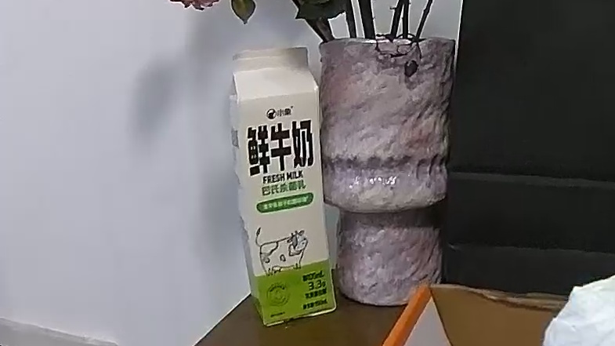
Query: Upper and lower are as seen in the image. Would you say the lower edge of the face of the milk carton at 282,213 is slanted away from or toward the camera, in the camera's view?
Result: away
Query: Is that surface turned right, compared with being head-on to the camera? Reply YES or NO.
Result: YES
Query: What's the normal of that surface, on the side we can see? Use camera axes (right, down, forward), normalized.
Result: (0.23, 0.16, -0.96)
